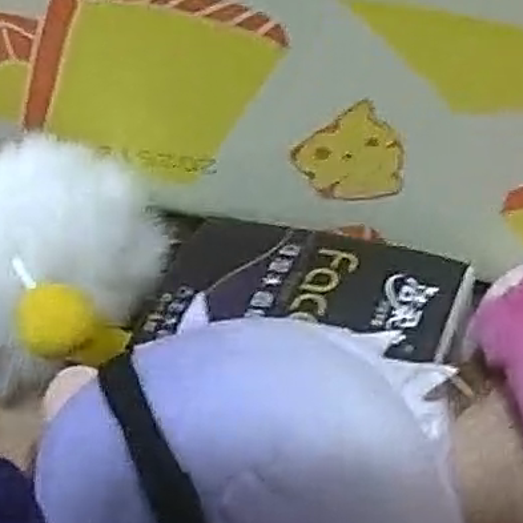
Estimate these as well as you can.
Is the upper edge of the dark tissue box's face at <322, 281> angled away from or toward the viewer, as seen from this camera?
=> away from the viewer
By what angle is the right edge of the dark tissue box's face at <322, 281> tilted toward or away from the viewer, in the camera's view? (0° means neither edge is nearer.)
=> 5 degrees toward the viewer
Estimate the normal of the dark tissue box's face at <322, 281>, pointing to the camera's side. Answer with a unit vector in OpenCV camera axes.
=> (-0.12, -0.74, -0.66)
